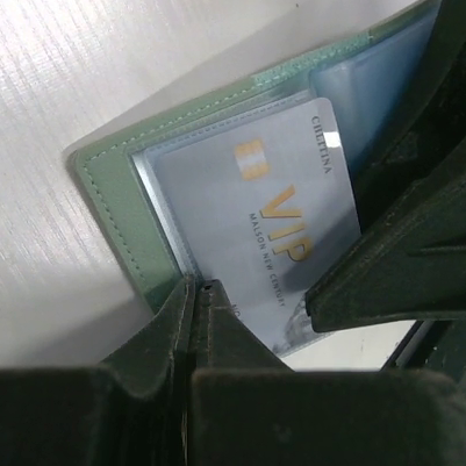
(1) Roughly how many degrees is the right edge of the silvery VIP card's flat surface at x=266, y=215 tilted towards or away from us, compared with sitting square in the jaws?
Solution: away from us by 7°
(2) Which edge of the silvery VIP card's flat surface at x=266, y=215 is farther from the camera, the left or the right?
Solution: the right edge
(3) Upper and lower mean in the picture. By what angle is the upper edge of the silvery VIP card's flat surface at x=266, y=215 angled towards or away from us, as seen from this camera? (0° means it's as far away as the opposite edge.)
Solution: towards us by 20°
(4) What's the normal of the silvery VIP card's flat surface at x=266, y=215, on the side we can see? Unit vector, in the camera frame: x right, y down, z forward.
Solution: x=0.13, y=0.38, z=-0.92
